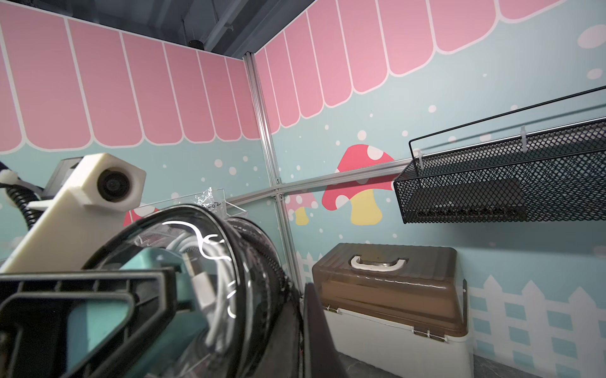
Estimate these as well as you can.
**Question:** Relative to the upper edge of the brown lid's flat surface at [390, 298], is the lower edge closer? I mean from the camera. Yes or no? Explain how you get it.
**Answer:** Normal (right, down, forward): (-0.60, 0.22, -0.77)
Result: no

